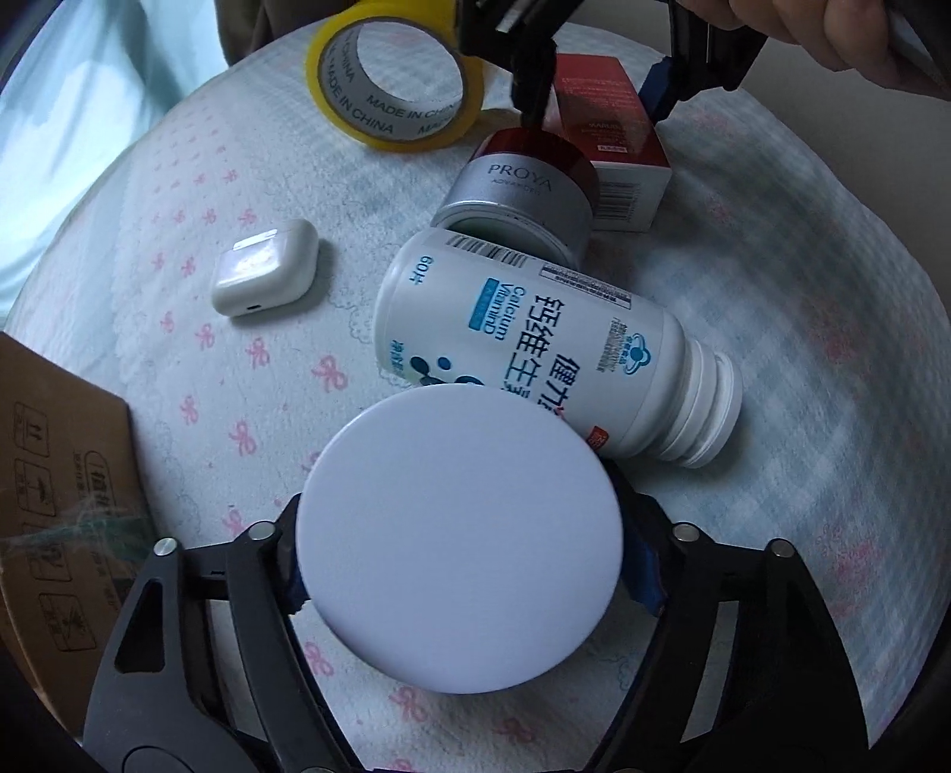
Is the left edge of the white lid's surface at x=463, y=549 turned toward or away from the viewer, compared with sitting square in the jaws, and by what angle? 0°
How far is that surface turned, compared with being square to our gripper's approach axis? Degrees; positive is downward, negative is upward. -39
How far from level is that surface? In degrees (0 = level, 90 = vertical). 7°
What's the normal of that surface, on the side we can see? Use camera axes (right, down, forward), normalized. [0.02, -0.34, -0.94]
